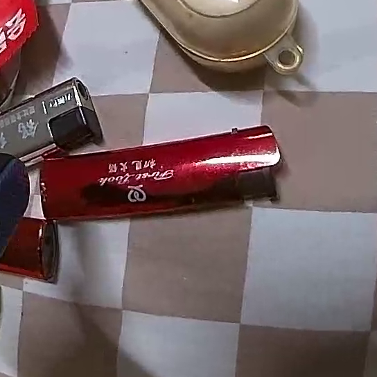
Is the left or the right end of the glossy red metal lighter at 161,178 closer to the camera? the right end
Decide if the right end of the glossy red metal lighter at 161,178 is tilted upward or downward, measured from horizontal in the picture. up
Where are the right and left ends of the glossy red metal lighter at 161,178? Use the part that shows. 280,156 and 40,193
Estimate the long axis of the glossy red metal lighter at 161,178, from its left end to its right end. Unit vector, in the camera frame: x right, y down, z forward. (0.96, -0.16, -0.23)
